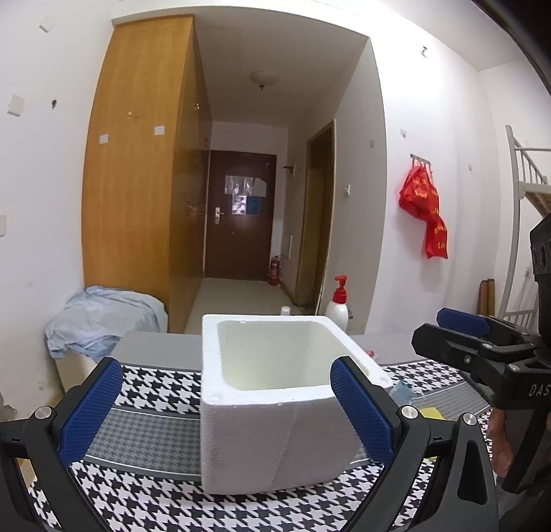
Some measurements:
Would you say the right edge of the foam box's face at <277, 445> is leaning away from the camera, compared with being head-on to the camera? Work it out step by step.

Normal (right, down, forward): (0.27, 0.21, -0.94)
Result: yes

